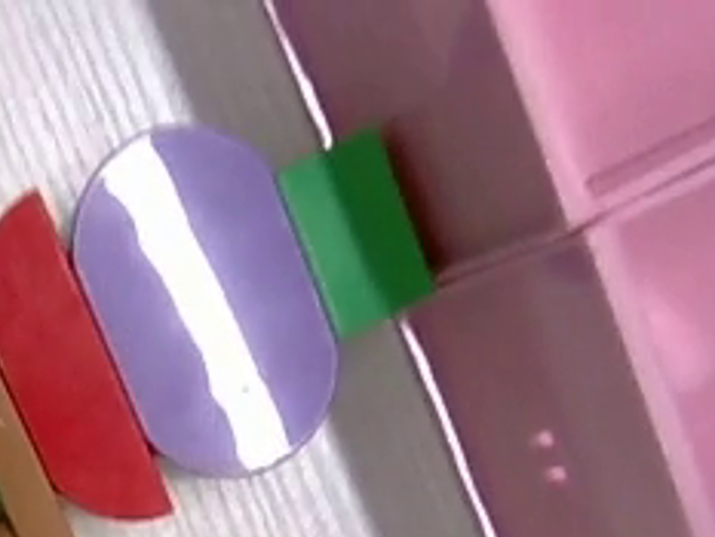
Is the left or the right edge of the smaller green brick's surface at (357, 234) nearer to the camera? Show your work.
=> Normal (right, down, forward): x=0.32, y=-0.15, z=-0.94
Result: The left edge.
